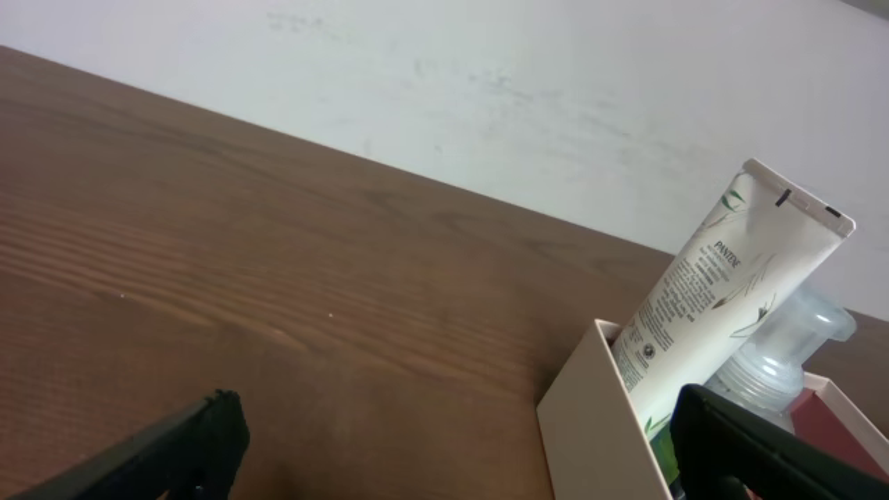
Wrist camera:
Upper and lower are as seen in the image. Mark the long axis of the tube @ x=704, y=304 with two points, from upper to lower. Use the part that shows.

x=804, y=182 and x=617, y=411

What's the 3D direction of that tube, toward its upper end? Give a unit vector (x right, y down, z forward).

[0.43, -0.82, -0.37]

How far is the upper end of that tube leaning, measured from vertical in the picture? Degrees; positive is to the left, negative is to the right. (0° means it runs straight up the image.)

-39

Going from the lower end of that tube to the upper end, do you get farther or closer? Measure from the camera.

Closer

